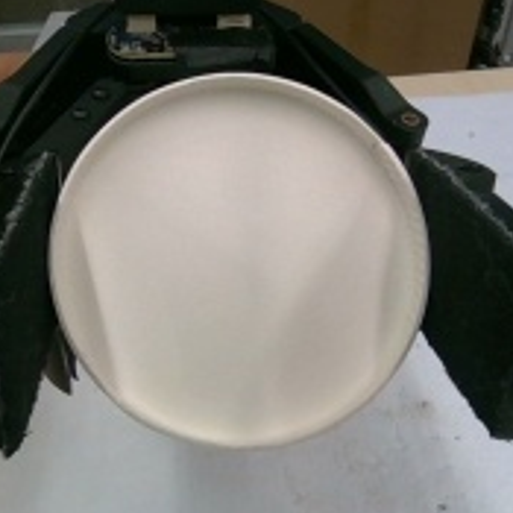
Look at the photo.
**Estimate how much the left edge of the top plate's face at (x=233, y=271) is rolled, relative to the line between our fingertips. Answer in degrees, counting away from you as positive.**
5

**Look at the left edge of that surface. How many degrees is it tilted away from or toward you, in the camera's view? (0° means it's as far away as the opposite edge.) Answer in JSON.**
{"direction": "none", "degrees": 0}

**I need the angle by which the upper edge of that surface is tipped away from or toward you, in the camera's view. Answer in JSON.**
{"direction": "toward", "degrees": 4}

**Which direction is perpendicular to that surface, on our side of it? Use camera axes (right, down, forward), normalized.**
[0.04, 0.06, -1.00]

